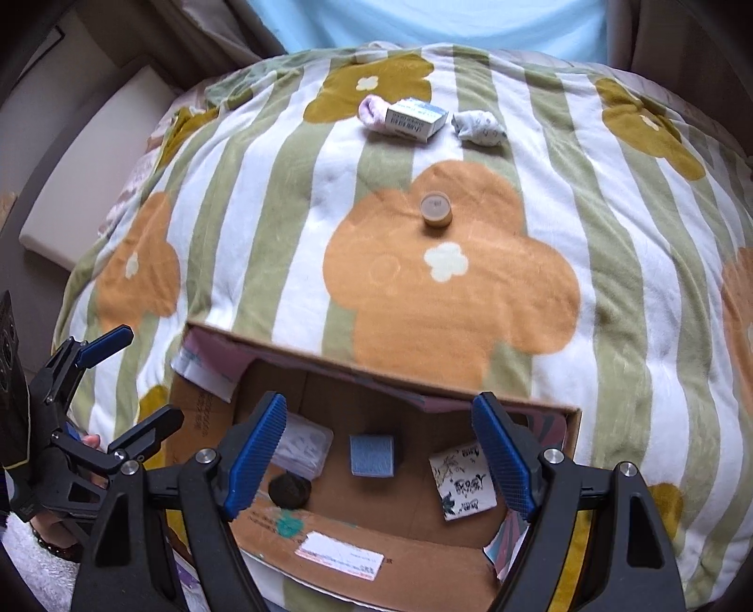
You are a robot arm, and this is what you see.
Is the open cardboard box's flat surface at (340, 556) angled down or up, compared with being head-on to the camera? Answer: up
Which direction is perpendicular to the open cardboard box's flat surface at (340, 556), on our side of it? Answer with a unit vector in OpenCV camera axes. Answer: [0.13, -0.99, 0.06]
